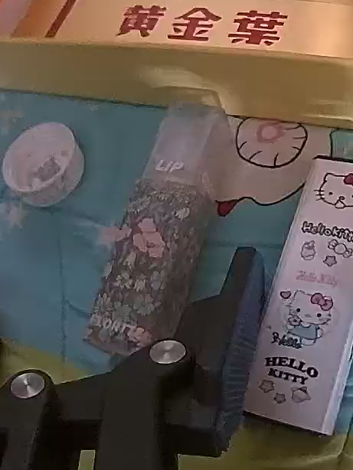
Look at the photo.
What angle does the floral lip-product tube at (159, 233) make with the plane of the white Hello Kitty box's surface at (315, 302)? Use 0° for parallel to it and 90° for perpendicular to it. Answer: 0°
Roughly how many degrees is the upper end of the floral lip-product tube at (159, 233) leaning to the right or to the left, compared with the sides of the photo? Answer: to the right by 18°
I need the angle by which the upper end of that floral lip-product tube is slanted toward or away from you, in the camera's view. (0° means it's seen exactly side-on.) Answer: away from me by 21°
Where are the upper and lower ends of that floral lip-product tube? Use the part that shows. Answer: (203, 105) and (122, 361)
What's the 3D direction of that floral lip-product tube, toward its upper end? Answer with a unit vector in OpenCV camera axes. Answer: x=0.28, y=-0.90, z=0.34
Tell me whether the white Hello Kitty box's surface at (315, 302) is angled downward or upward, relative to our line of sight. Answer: upward
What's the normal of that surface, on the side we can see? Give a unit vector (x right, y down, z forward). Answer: x=-0.30, y=-0.42, z=-0.85
